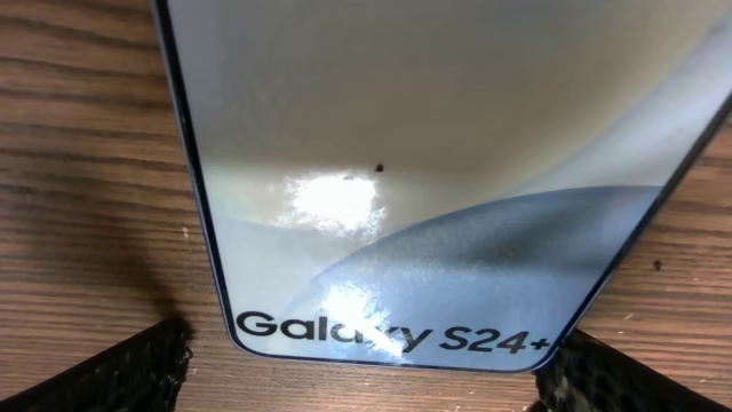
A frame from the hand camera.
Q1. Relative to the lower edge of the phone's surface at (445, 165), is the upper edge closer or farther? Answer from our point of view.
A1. closer

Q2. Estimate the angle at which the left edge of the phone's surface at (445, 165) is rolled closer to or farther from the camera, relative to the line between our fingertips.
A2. 1° farther from the camera

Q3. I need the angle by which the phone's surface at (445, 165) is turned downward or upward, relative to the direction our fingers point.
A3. 9° downward

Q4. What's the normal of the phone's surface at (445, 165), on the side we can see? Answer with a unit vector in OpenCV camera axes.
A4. x=-0.02, y=0.57, z=-0.82

